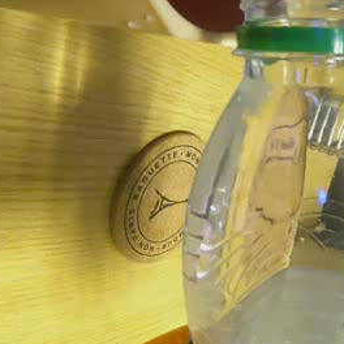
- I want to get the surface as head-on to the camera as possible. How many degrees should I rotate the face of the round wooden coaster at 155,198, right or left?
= Turn it left by 47 deg.
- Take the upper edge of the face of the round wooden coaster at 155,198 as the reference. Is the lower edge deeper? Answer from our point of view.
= Yes.
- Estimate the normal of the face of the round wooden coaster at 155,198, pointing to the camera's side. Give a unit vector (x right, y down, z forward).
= x=0.74, y=0.19, z=-0.65
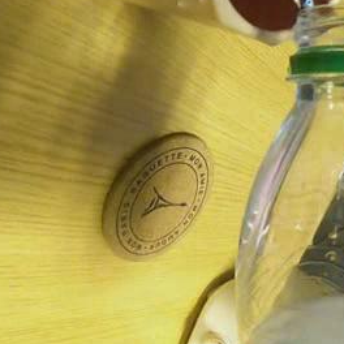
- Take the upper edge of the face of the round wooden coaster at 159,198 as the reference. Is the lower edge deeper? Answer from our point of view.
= Yes.
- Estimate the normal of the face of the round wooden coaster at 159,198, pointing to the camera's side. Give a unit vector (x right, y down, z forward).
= x=0.72, y=0.28, z=-0.64
